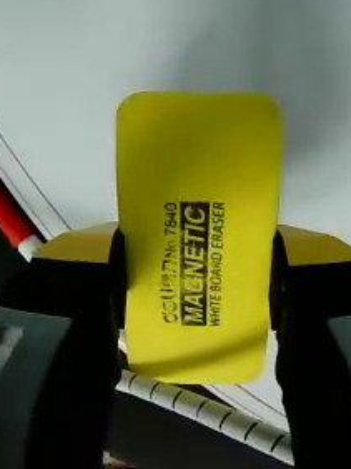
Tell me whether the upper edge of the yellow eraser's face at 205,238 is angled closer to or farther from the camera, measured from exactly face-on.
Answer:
Closer
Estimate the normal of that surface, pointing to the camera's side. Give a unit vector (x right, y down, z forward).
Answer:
x=-0.07, y=0.33, z=-0.94
